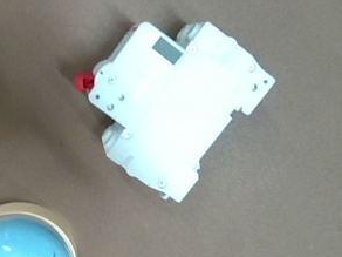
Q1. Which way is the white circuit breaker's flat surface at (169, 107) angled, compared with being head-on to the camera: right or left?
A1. right

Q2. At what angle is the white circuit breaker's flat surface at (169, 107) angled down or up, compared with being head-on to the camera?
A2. down by 8°

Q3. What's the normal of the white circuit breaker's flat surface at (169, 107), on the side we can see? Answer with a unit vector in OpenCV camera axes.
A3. x=0.21, y=0.18, z=-0.96

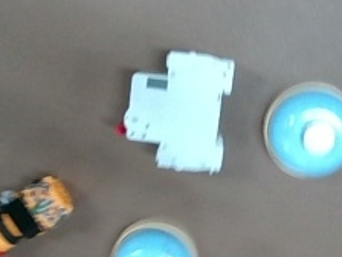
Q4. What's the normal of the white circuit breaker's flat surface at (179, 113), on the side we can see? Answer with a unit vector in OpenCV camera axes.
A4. x=-0.06, y=0.16, z=-0.99

